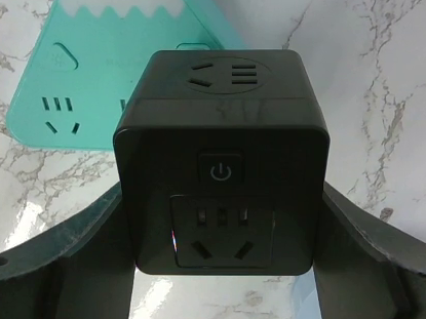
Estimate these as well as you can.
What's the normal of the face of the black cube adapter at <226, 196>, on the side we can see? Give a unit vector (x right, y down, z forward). [-0.04, 0.57, -0.82]
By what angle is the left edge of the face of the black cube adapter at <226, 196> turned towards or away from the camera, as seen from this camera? away from the camera by 1 deg
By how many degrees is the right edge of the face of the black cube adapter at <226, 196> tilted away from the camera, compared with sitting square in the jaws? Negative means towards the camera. -1
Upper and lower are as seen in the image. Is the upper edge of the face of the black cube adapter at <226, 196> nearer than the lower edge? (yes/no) yes
